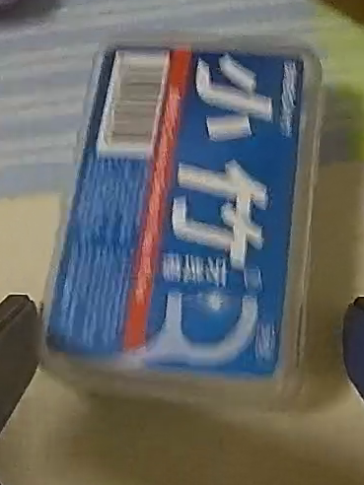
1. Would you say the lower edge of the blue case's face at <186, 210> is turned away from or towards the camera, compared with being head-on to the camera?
towards the camera
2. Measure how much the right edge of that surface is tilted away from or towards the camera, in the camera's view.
towards the camera by 7°
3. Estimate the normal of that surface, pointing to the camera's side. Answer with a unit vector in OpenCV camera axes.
[-0.11, -0.35, -0.93]
